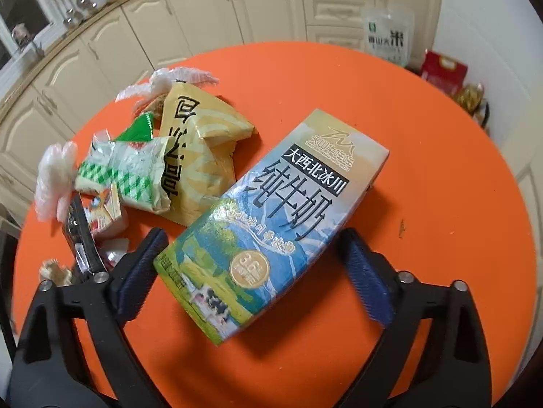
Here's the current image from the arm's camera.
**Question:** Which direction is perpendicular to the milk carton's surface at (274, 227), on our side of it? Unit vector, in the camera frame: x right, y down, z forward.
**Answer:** (-0.03, -0.33, -0.94)

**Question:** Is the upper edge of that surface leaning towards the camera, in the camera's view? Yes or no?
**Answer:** No.

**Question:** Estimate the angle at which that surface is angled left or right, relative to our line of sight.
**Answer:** Left by 1°.

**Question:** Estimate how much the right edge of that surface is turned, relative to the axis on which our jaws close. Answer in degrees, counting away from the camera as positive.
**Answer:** -7

